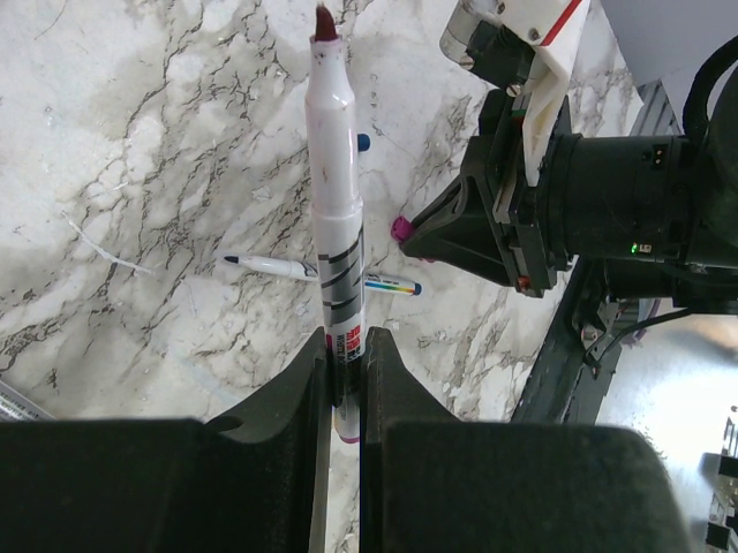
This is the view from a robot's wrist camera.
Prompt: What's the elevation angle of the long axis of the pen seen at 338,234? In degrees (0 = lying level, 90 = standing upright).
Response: 30 deg

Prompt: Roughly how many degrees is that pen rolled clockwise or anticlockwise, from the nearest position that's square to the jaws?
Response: 0 deg

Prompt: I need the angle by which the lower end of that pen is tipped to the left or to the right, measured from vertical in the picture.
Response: to the right by 3 deg

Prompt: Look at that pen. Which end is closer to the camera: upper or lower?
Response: the upper end

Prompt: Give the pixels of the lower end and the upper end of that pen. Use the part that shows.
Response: 351,443 and 325,5

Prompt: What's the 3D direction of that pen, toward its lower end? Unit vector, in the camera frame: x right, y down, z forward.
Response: [0.01, 0.81, 0.59]

